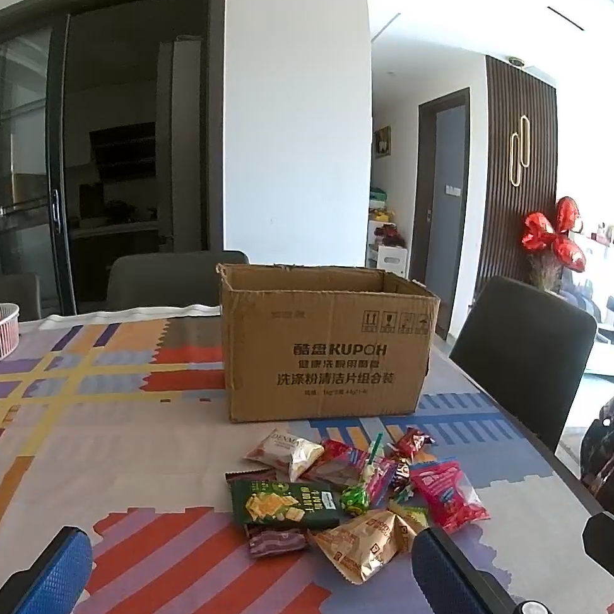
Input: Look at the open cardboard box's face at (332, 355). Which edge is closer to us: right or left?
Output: Left
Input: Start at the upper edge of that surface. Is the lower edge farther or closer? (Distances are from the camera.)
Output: Farther
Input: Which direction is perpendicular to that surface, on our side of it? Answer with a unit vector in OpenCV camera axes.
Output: x=0.22, y=0.30, z=-0.93
